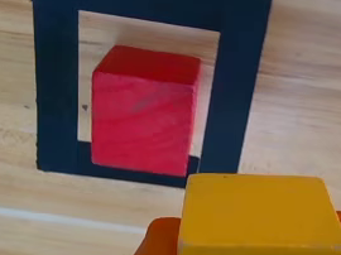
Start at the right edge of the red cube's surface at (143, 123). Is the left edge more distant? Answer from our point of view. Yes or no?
yes
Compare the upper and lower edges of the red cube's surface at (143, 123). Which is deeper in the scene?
the lower edge
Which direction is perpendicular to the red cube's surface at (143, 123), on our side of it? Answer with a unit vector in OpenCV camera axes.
(-0.11, 0.40, -0.91)
